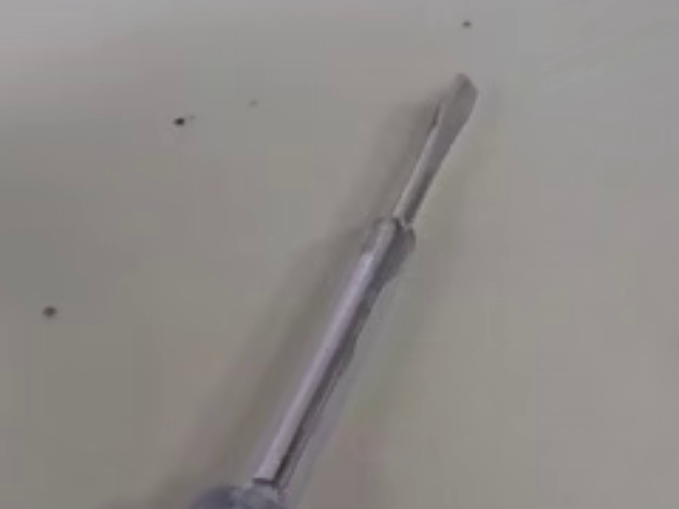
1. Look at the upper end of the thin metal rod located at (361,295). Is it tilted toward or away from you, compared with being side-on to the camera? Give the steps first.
Ends: upper (467,78); lower (268,488)
Axis, lower to upper (right, down, forward): x=0.37, y=-0.72, z=0.59
Result: away
